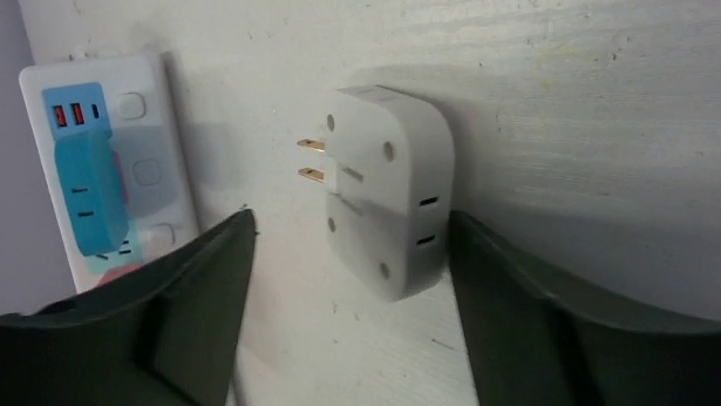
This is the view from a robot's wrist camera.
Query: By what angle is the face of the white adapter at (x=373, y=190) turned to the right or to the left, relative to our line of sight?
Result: 55° to the left
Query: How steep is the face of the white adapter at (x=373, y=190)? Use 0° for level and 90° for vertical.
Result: 9°
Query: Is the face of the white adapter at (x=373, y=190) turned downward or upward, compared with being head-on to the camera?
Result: Downward
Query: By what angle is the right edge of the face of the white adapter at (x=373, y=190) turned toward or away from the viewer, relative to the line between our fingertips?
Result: 56° toward the viewer
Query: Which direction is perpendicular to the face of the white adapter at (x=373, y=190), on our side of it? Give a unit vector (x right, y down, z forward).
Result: [-0.82, 0.21, -0.53]
